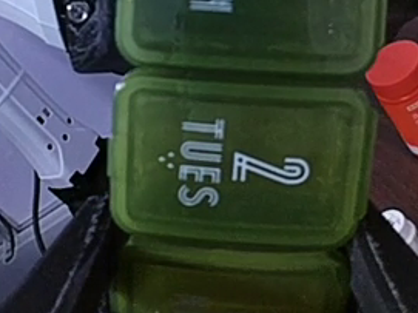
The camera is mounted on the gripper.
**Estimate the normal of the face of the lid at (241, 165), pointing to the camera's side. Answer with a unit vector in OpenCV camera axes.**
x=-0.07, y=0.33, z=-0.94

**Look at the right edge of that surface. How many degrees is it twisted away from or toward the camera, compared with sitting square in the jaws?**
2 degrees toward the camera

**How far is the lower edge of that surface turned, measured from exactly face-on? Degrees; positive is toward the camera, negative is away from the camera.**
-20

